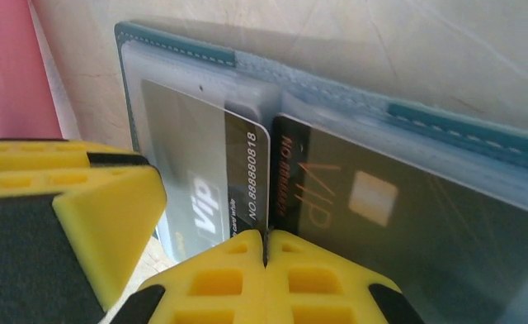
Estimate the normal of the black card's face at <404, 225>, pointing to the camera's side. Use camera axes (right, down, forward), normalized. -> x=-0.55, y=0.44, z=-0.71
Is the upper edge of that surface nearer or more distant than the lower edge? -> nearer
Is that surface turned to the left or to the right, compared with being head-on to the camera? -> to the left
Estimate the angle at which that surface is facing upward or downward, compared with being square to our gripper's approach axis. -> 1° upward
